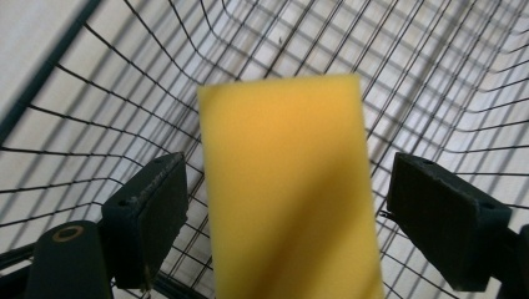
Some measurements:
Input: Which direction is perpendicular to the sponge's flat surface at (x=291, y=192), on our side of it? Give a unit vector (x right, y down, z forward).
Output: [0.07, -0.07, -1.00]
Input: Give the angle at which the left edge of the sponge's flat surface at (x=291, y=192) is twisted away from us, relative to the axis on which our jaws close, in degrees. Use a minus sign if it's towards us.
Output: -4
